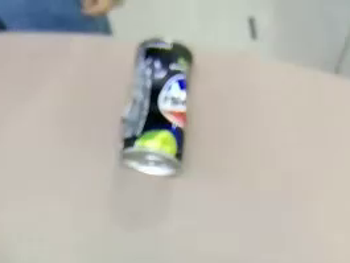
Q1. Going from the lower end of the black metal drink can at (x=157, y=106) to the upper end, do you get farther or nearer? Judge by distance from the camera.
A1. Farther.

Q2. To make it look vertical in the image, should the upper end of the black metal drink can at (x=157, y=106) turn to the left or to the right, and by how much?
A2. Turn it 6 deg left.

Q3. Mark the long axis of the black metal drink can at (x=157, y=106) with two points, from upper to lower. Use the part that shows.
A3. (x=163, y=39) and (x=150, y=174)

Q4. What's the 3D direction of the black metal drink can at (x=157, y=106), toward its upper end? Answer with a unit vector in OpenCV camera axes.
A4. (0.10, -0.93, 0.36)

